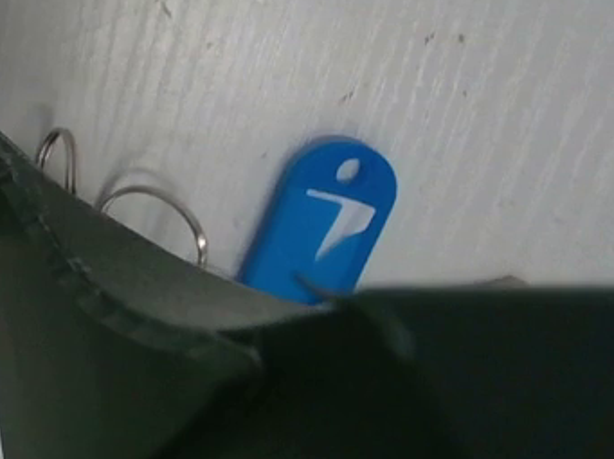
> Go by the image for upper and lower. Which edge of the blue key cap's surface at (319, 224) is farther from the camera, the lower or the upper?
lower
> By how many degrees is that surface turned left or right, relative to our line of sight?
23° right
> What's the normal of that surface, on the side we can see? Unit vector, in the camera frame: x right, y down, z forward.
[0.35, 0.41, -0.84]
